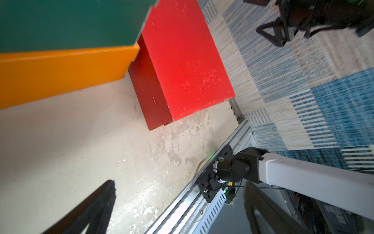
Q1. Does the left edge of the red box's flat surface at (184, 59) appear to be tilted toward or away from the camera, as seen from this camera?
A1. Toward.

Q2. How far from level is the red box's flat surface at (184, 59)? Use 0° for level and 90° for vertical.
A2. 1°.

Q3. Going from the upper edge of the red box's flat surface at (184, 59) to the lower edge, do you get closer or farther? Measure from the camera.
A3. Closer.

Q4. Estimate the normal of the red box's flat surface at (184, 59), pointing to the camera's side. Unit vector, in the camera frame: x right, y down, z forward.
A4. x=0.58, y=-0.27, z=-0.77

